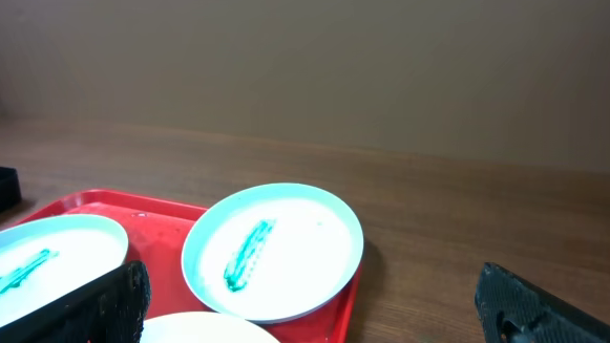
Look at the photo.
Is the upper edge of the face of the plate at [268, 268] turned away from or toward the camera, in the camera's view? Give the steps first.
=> Normal (right, down, forward): (-0.04, -0.82, -0.58)
Result: away from the camera
